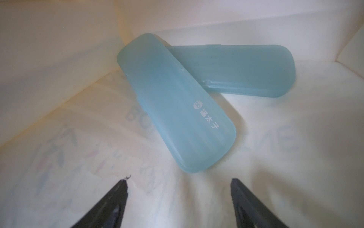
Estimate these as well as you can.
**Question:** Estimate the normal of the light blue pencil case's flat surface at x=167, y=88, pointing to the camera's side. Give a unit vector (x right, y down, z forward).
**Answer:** x=-0.19, y=-0.32, z=-0.93

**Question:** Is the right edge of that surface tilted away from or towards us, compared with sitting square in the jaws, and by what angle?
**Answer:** 12 degrees towards

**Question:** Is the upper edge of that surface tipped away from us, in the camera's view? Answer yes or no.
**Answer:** yes

